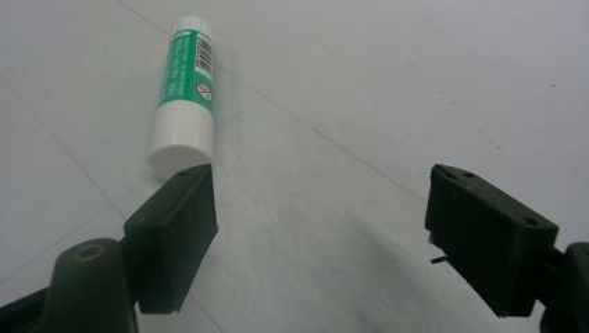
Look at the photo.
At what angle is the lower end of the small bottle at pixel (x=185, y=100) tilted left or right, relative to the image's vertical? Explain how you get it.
Ends: lower (x=177, y=178); upper (x=194, y=16)
Result: left by 6 degrees
